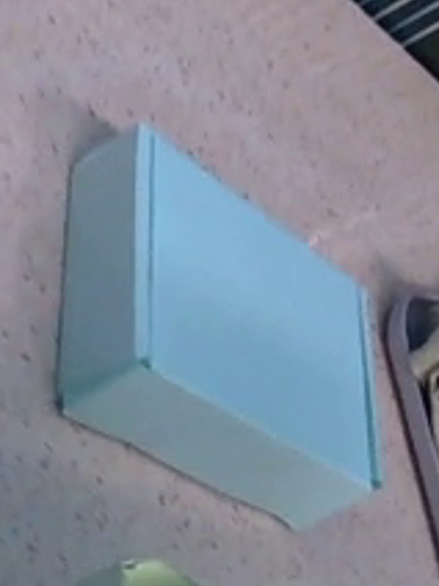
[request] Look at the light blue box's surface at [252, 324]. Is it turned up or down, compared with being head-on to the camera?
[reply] up
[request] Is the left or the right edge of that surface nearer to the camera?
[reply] the left edge
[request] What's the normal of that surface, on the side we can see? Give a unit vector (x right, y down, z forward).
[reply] (0.78, -0.33, -0.53)
